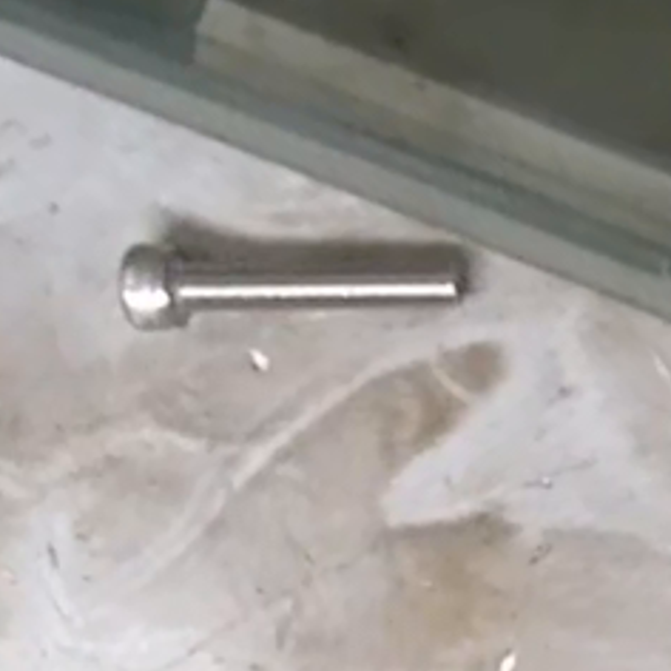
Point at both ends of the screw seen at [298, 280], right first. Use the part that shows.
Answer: [471, 275] and [119, 284]
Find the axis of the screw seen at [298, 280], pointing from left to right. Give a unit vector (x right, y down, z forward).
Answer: (0.96, -0.04, -0.26)
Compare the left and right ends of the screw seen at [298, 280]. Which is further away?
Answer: The left end.
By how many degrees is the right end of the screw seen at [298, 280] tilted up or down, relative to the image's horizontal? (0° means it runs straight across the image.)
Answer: 2° up.
